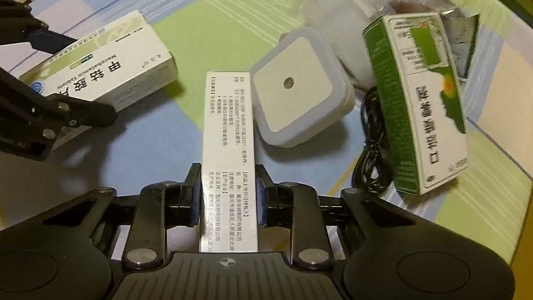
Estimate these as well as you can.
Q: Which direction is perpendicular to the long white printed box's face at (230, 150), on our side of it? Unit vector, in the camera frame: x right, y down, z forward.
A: (0.11, -0.40, -0.91)
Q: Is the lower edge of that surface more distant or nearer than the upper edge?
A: nearer
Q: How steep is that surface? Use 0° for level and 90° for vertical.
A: 3 deg
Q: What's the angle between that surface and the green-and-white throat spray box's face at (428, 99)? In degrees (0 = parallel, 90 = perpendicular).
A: 25 deg
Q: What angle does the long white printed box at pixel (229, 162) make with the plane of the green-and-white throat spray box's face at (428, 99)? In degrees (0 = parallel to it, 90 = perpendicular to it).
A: 24 deg
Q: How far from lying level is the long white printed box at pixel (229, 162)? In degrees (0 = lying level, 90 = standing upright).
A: 1 deg
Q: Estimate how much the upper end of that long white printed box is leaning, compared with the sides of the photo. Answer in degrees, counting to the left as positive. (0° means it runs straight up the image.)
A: 1
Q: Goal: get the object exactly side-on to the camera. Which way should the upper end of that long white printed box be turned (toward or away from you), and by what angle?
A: turn it 22 deg toward me
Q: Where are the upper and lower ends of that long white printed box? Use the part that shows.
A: (228, 72) and (230, 252)
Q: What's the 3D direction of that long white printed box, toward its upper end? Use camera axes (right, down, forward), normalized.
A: (-0.07, -0.92, 0.38)
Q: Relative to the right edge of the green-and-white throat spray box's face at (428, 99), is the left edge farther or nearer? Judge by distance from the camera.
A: nearer
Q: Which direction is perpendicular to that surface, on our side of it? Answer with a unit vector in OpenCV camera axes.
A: (0.17, 0.03, -0.99)
